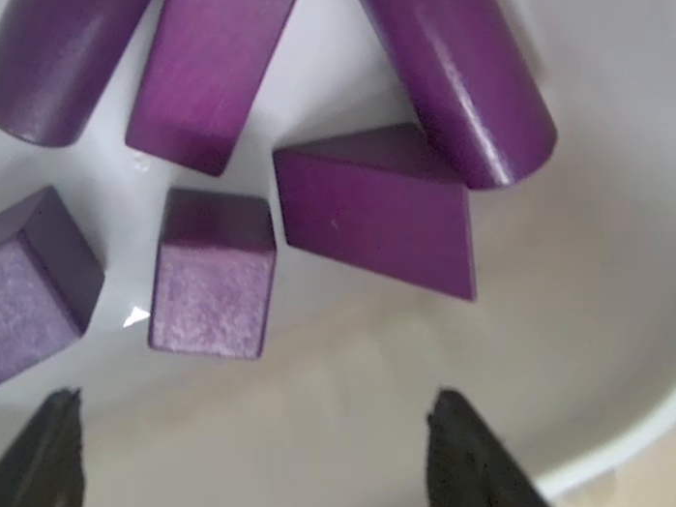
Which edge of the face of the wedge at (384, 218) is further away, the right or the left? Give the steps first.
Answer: Normal (right, down, forward): (-0.55, 0.48, -0.68)
Result: The left edge.
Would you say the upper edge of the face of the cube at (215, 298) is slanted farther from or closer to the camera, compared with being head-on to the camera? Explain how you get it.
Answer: Normal (right, down, forward): (0.16, 0.46, -0.87)
Result: Closer to the camera.
